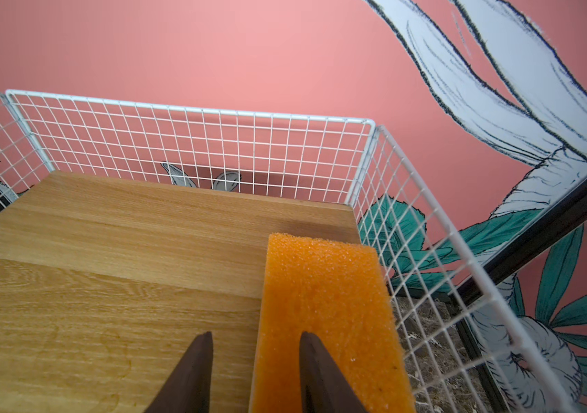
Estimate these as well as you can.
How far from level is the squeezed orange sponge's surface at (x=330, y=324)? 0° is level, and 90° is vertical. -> 1 deg
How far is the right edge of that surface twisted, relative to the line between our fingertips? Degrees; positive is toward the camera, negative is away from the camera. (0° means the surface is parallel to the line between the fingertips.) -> -1
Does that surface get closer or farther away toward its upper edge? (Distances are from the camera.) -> farther away
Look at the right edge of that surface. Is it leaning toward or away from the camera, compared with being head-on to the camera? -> away from the camera
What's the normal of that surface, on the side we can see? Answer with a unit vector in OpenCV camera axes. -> x=0.14, y=-0.74, z=-0.66
